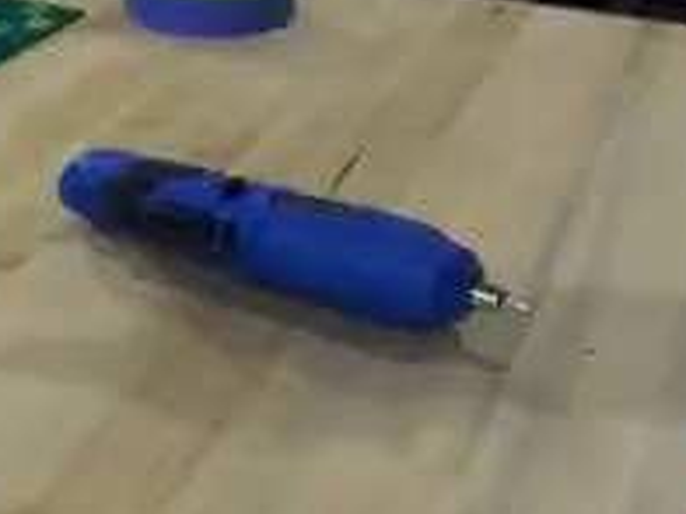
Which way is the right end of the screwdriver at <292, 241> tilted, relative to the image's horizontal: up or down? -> Down
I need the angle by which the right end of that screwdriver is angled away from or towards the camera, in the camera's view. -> Towards the camera by 26 degrees
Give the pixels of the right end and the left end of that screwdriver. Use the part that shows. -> <530, 309> and <62, 176>
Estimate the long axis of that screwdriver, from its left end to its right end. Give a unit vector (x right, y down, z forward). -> [0.88, 0.26, -0.38]
